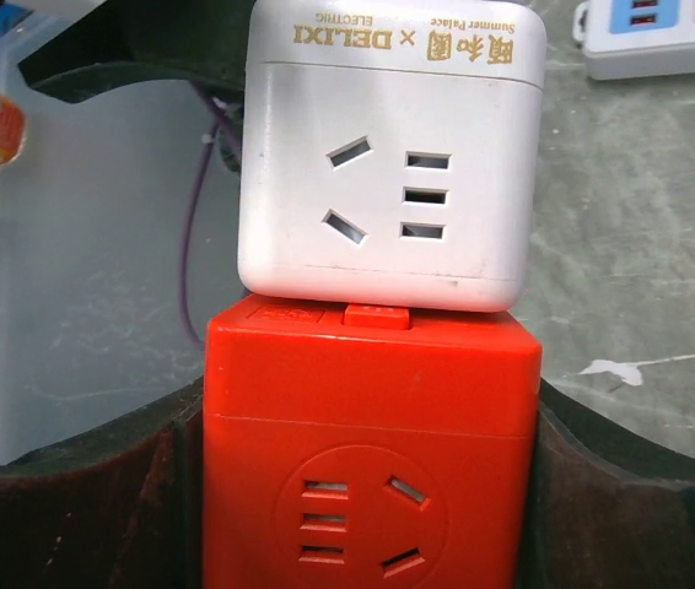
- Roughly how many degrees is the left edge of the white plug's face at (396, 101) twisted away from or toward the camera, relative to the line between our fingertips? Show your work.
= Normal (right, down, forward): x=-0.11, y=0.10, z=-0.99
Line between the fingertips: x=1.00, y=0.00, z=-0.10
Result: 1° away from the camera
